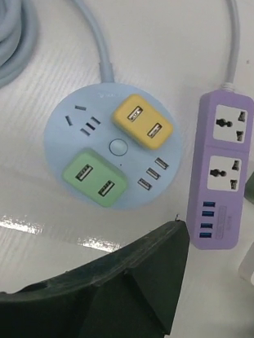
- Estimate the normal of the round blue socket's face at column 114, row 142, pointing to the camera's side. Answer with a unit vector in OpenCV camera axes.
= (0.07, 0.09, -0.99)
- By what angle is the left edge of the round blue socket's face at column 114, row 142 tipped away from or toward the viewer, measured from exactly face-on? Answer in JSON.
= {"direction": "toward", "degrees": 2}
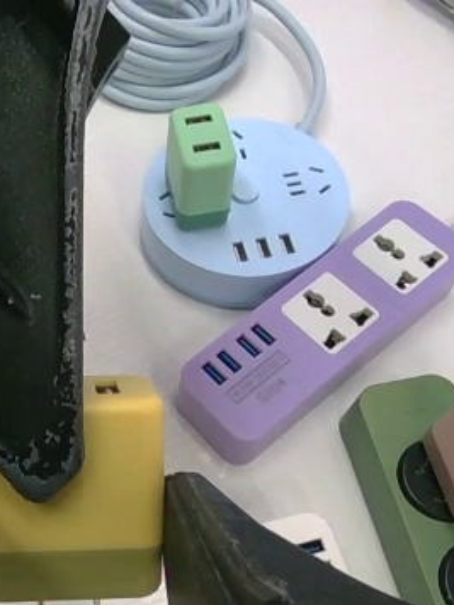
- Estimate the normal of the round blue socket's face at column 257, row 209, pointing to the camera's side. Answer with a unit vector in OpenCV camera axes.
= (0.11, -0.55, -0.83)
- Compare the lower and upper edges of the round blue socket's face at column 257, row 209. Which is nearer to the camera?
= Lower
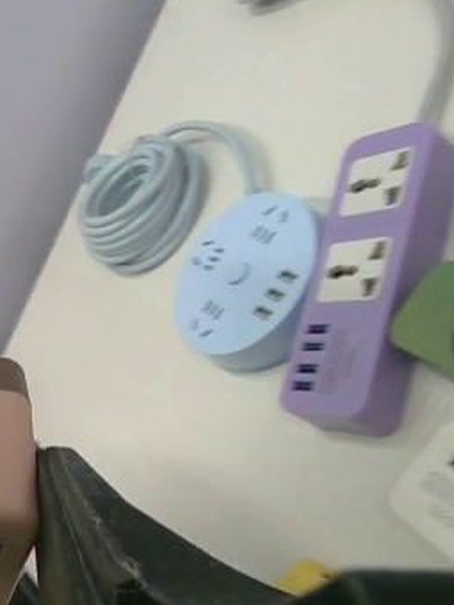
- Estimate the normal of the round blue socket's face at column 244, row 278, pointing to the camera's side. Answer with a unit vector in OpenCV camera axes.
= (-0.66, -0.37, -0.66)
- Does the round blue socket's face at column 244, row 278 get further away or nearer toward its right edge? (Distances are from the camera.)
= Nearer
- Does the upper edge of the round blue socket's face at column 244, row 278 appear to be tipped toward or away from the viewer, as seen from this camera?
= Away
